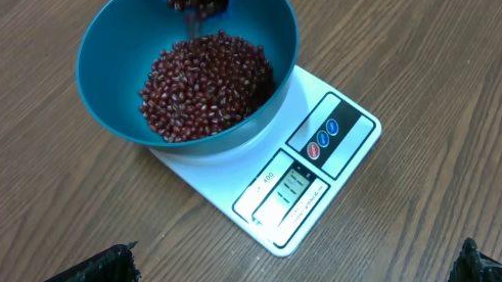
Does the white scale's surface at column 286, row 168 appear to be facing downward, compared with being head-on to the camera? no
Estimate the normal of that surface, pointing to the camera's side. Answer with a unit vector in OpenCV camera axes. [-0.12, -0.35, -0.93]
